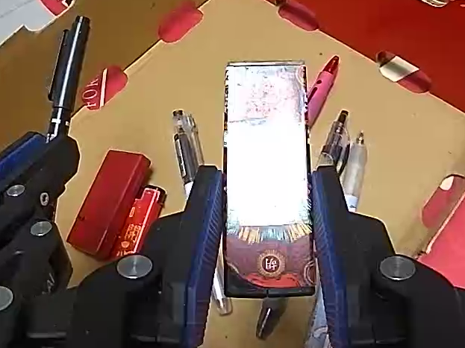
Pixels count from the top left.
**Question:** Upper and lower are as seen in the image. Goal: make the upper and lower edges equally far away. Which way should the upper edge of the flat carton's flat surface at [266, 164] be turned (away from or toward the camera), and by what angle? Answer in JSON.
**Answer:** {"turn": "toward", "degrees": 15}

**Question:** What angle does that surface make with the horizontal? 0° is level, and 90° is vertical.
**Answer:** 13°.

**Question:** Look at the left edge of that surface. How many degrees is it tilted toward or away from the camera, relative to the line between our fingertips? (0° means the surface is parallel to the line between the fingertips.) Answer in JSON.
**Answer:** {"direction": "away", "degrees": 1}

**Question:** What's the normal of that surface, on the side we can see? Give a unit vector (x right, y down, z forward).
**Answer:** [-0.08, -0.24, -0.97]

